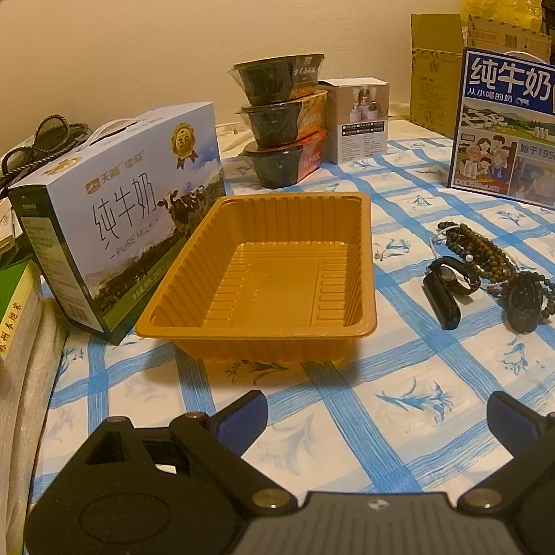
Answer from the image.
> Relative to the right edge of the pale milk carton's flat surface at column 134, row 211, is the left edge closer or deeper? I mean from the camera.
Closer.
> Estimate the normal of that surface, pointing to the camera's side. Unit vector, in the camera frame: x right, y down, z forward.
x=0.89, y=0.16, z=-0.43
